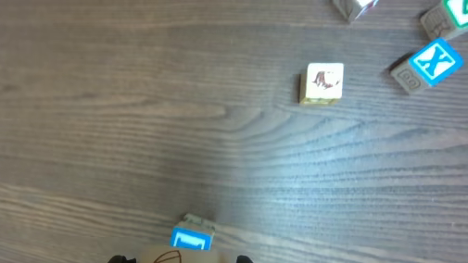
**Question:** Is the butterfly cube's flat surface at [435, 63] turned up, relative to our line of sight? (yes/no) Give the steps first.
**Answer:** Normal (right, down, forward): [0.00, -0.08, -1.00]
Result: yes

